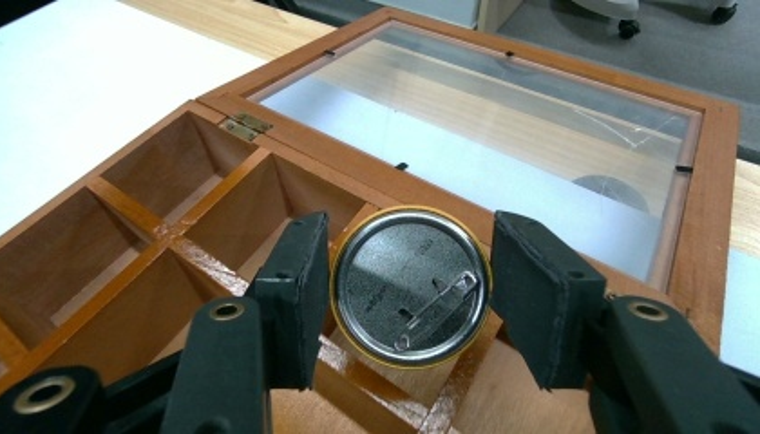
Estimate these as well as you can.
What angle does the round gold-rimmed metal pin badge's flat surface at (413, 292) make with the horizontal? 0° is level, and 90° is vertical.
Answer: 23 degrees
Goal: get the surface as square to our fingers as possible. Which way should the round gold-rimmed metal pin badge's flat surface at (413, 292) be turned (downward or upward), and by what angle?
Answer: turn it 30 degrees down
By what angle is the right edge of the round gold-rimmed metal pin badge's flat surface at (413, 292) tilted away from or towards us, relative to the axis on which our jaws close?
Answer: 5 degrees towards
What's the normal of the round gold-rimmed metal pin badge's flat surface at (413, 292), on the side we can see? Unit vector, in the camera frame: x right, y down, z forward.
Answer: x=-0.08, y=-0.20, z=-0.98
